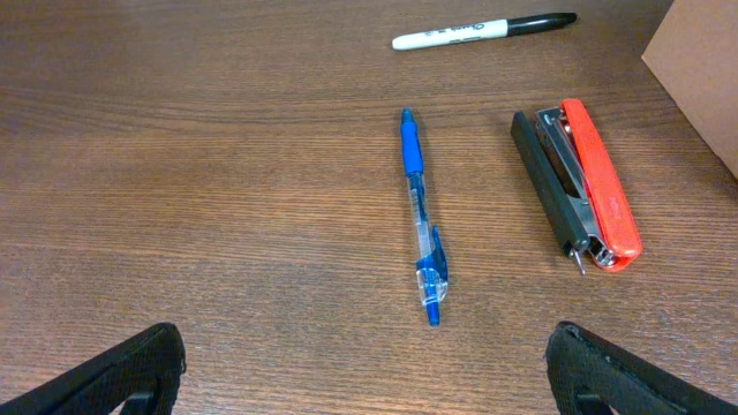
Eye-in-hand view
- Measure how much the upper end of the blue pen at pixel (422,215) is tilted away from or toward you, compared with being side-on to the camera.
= 29 degrees away.
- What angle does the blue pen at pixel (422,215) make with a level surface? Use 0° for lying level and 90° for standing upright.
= 2 degrees.
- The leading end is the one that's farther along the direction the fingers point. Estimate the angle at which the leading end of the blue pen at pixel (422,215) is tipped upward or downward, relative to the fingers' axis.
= 35 degrees up.
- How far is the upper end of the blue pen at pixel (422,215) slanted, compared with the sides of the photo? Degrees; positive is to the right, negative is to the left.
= -10
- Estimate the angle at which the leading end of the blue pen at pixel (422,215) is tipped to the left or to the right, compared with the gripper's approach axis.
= 7 degrees left.
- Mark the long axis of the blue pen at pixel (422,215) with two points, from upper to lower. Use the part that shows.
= (403,109) and (441,325)
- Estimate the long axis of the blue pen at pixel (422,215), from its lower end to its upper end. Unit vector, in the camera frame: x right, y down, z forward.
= x=-0.08, y=-0.87, z=0.48
